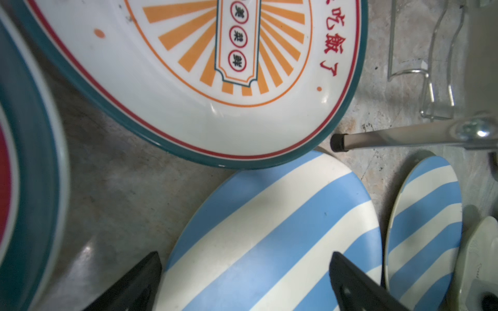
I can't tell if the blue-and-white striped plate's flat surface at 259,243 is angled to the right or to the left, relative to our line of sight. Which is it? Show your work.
Normal (right, down, forward): x=0.47, y=0.02, z=-0.88
Result: to the right
